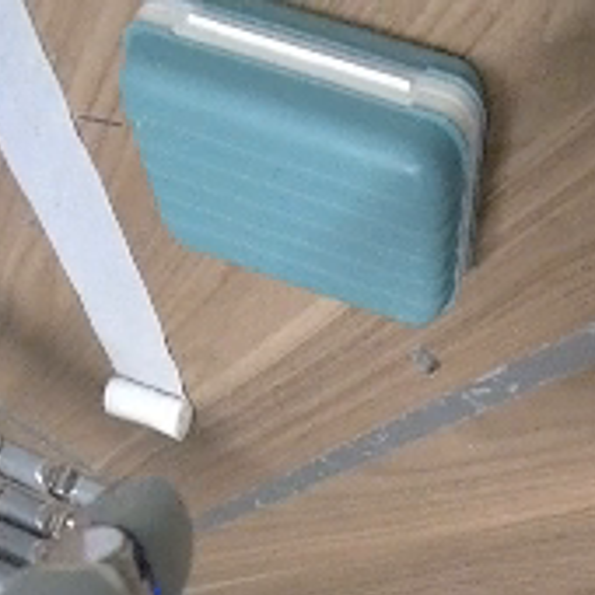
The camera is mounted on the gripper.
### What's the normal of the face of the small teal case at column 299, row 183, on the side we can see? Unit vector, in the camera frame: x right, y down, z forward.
(-0.37, 0.73, -0.58)

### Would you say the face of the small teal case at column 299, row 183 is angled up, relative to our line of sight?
No.

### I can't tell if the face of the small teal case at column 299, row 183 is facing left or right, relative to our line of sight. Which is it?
Left.

